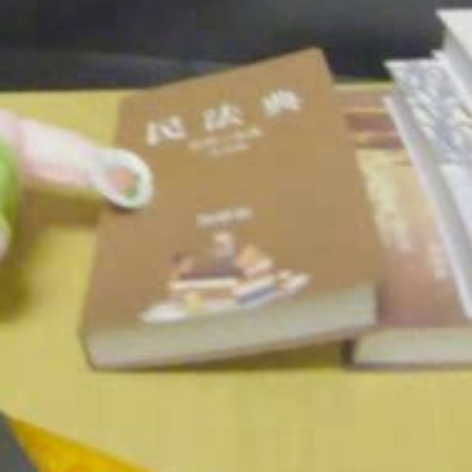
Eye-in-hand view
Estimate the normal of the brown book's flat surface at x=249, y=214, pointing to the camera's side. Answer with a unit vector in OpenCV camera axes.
[-0.18, -0.74, -0.64]

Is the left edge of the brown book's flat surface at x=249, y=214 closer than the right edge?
No.

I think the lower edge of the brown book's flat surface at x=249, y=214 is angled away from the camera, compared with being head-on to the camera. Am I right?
No.

